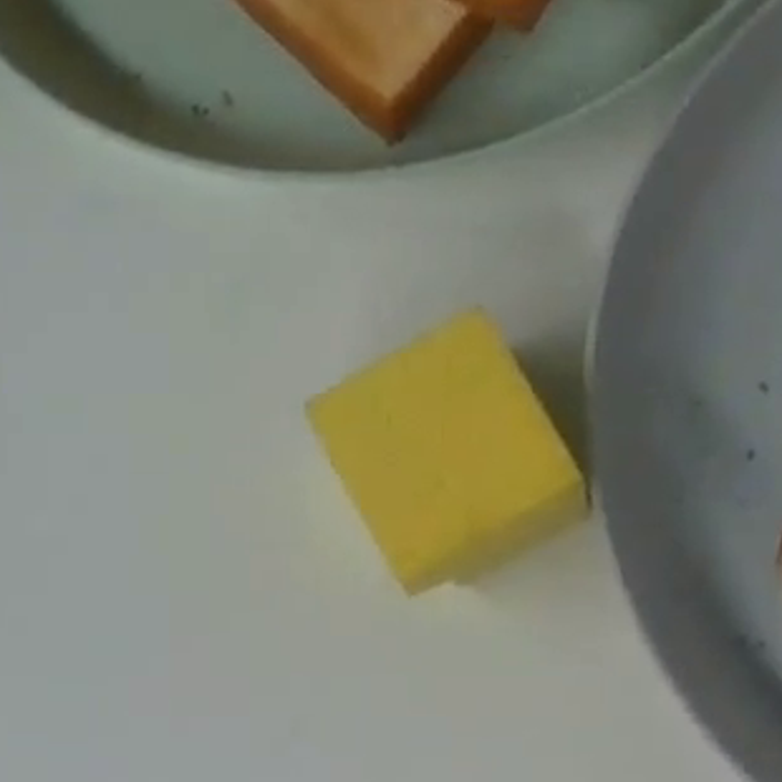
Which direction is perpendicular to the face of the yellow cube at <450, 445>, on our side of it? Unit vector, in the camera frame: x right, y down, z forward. x=-0.13, y=-0.21, z=-0.97
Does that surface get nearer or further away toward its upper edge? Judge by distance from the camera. Further away.
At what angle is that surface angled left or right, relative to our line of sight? Left by 6 deg.
